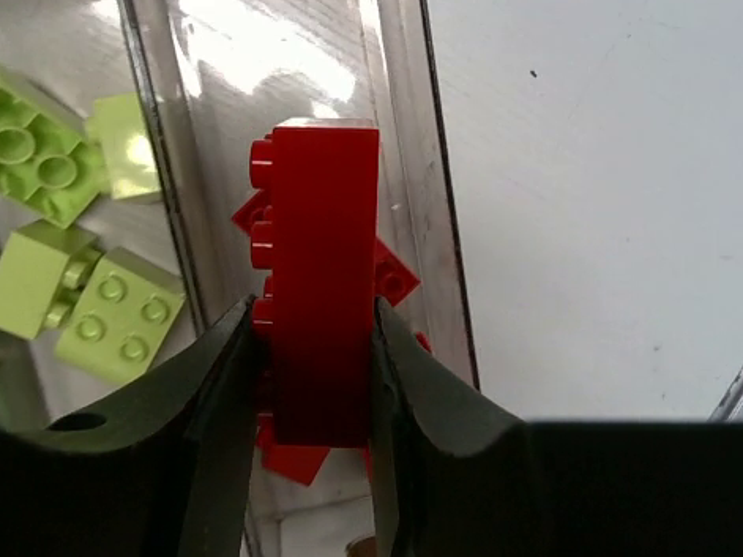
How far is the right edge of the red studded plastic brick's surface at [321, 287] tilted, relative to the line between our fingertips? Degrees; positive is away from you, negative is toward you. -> 2
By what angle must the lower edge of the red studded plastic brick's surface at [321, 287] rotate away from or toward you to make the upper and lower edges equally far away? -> turn it 19 degrees toward me
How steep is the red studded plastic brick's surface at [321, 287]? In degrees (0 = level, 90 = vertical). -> 4 degrees
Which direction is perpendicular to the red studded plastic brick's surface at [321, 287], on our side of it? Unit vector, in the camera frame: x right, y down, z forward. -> [0.09, 0.31, -0.95]
